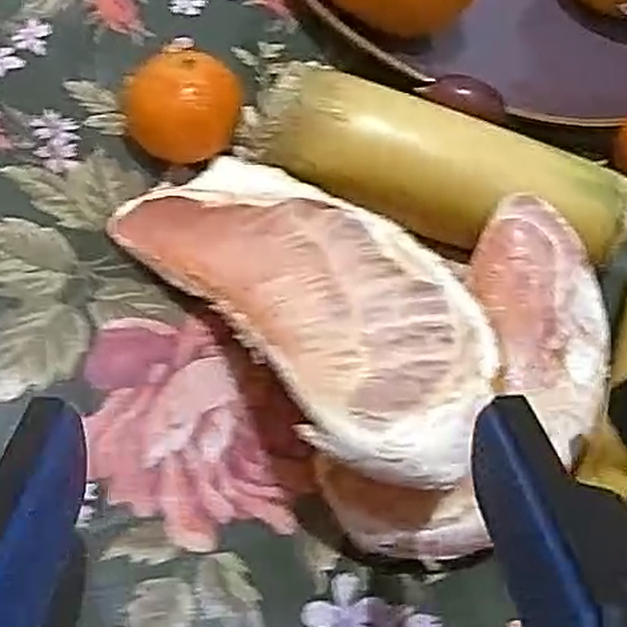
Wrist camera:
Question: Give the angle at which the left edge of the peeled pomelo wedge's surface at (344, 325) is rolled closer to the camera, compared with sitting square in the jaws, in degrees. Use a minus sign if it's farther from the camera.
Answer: -4

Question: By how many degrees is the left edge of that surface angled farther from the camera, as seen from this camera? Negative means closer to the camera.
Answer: 2

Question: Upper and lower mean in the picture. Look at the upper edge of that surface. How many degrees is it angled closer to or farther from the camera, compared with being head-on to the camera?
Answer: 49 degrees farther

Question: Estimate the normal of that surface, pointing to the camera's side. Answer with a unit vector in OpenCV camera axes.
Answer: x=-0.04, y=-0.76, z=-0.64

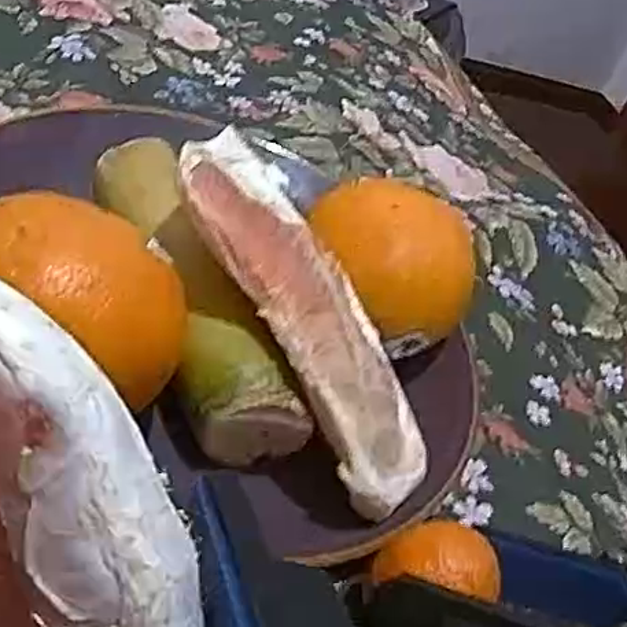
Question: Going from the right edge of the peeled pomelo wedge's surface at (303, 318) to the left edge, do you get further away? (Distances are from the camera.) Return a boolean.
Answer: false

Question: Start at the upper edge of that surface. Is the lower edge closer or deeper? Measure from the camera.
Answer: closer

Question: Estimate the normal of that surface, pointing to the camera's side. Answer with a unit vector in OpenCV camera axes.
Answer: x=0.67, y=-0.44, z=-0.59

